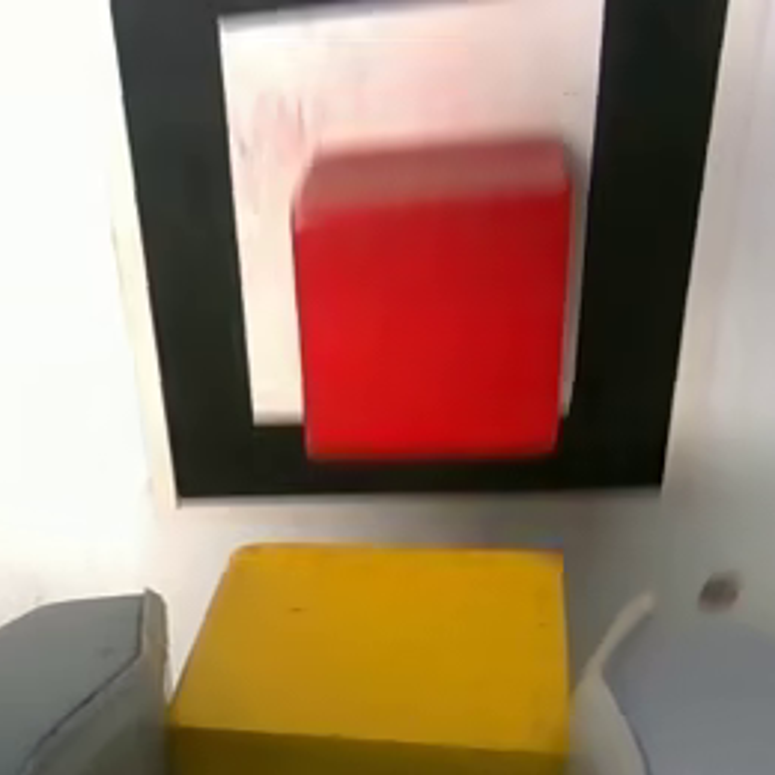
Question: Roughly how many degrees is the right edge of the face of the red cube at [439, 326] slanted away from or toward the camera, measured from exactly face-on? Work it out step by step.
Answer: Normal (right, down, forward): x=-0.04, y=0.38, z=-0.92
Result: 0°

